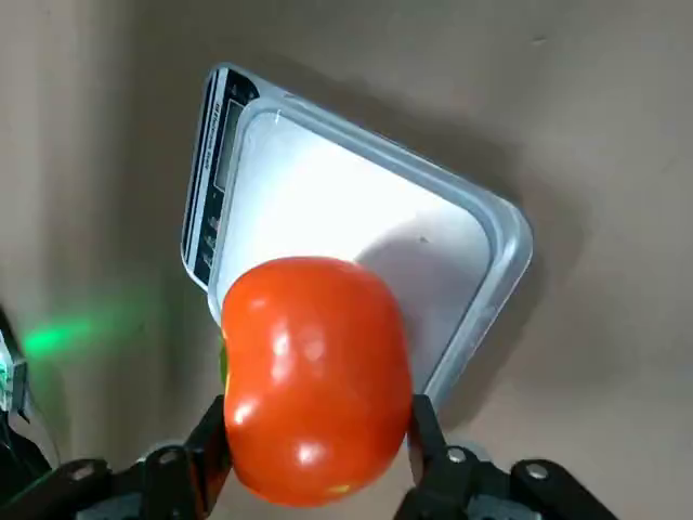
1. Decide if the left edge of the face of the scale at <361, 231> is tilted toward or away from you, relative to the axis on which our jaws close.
away
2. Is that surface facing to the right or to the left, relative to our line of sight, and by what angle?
32 deg left
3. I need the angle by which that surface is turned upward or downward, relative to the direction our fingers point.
10 deg down
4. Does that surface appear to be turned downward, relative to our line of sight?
yes
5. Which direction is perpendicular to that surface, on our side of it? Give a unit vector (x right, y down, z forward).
x=-0.55, y=0.24, z=-0.80
